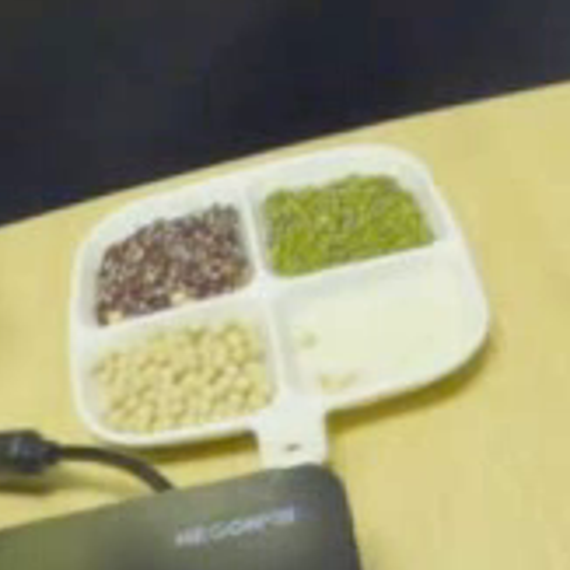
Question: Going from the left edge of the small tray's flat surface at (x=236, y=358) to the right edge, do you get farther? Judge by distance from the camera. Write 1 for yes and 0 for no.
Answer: 0

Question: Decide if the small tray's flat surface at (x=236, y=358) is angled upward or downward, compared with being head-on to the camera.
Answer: up

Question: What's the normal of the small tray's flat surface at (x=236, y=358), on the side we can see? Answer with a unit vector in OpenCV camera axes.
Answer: (-0.30, -0.73, -0.61)

